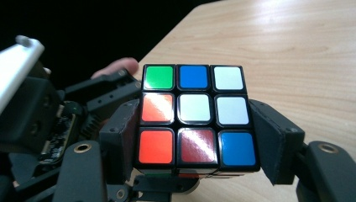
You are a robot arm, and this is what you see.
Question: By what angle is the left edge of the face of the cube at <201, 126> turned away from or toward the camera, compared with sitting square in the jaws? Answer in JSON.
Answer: {"direction": "none", "degrees": 0}

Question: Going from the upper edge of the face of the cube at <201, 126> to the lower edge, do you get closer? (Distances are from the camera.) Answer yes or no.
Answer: Yes

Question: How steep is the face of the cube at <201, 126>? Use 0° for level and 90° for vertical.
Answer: 33 degrees

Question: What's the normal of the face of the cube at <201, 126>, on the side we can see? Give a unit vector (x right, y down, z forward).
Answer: [0.00, -0.44, -0.90]

